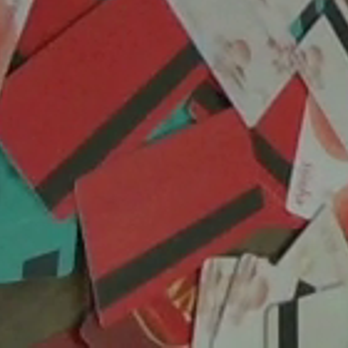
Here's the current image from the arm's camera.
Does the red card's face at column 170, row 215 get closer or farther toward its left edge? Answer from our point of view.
Closer.
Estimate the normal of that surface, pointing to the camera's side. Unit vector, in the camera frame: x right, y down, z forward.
(0.72, -0.11, -0.69)
